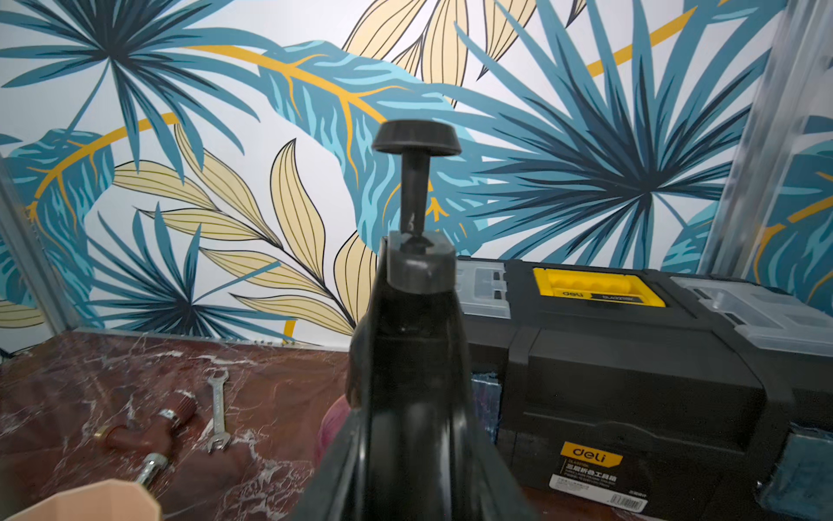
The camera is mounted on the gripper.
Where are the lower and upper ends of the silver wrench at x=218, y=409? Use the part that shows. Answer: x=220, y=451 and x=216, y=370
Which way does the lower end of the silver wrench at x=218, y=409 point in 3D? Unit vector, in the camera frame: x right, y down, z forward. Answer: (0.56, 0.32, -0.76)
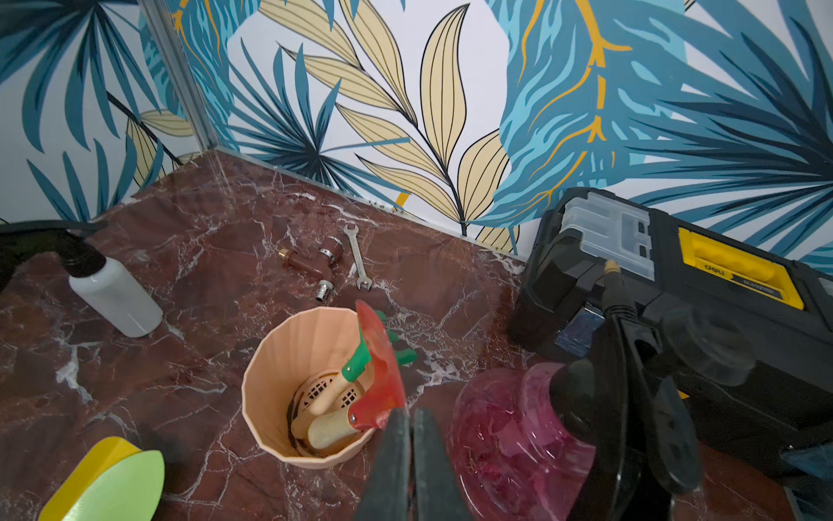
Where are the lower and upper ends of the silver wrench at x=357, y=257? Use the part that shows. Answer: x=365, y=291 and x=349, y=224
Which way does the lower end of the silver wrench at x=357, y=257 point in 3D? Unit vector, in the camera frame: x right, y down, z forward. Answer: (0.32, 0.75, -0.58)
